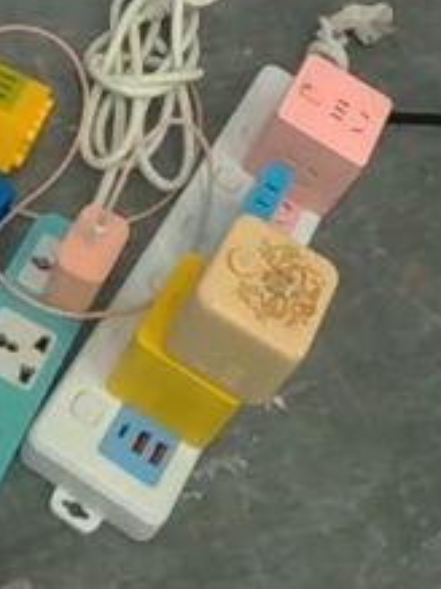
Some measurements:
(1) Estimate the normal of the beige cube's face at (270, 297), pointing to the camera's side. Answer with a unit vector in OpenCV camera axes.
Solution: [0.31, -0.41, -0.86]
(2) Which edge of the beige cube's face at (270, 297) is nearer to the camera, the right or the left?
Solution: the left edge
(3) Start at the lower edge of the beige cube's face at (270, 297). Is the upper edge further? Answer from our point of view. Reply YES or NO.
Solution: YES
